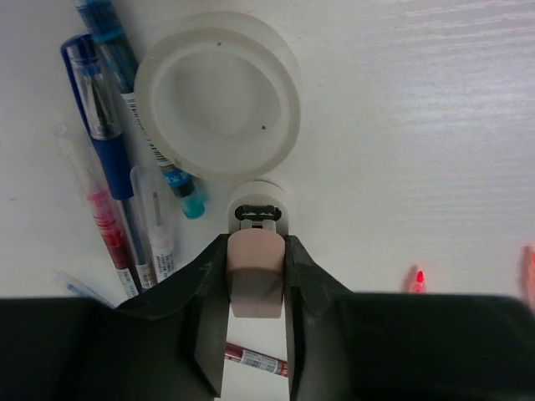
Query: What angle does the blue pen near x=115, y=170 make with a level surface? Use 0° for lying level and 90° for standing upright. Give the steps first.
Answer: Ends: upper x=76, y=35; lower x=150, y=287
Axis, lower to upper (right, down, forward): x=0.07, y=-0.75, z=-0.66
Up: x=-0.11, y=0.65, z=-0.75
Result: 0 degrees
